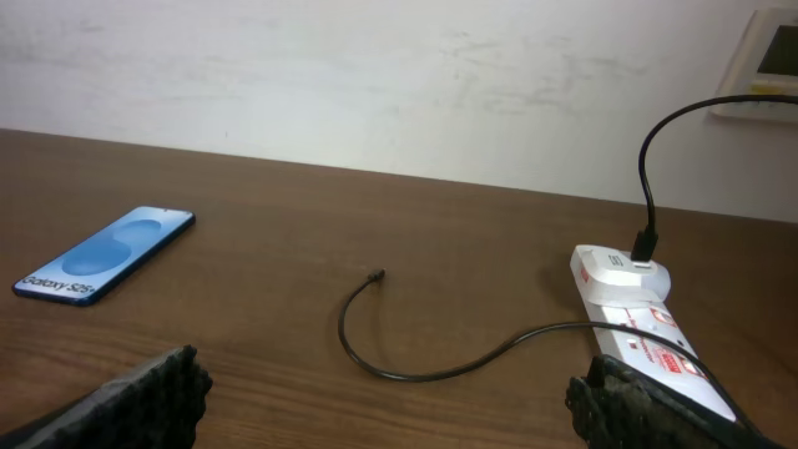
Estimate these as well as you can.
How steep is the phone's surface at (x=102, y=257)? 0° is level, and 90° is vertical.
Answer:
1 degree
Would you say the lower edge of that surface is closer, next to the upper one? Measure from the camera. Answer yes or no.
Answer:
yes
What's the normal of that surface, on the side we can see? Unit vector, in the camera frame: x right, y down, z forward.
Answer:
[0.06, -0.86, -0.50]
